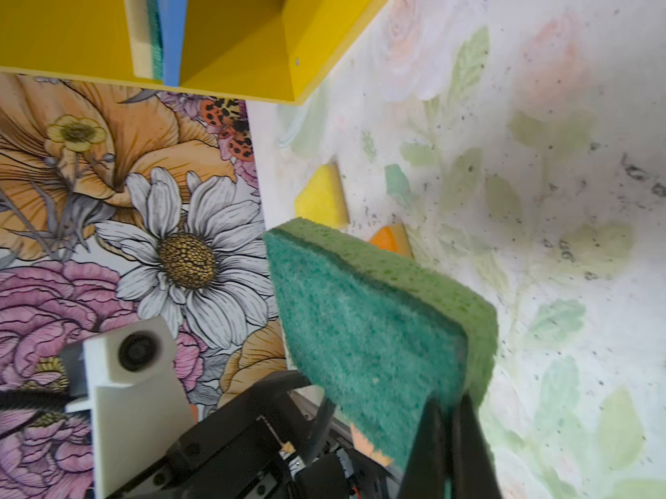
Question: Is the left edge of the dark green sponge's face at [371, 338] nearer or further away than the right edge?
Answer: further away

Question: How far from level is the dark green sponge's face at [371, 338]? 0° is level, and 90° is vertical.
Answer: 9°

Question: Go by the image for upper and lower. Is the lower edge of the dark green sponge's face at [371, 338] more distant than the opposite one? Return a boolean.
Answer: true

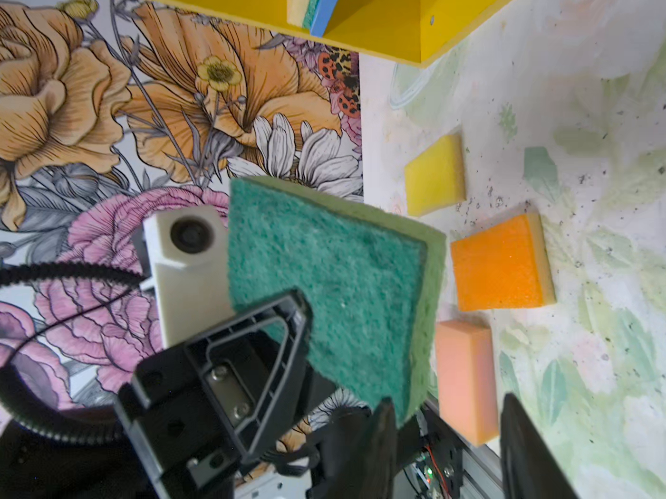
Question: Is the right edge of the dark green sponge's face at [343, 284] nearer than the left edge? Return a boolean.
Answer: true

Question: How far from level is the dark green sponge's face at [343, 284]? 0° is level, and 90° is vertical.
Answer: 31°

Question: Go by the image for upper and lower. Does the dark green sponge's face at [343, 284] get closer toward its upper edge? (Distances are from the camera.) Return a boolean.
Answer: true

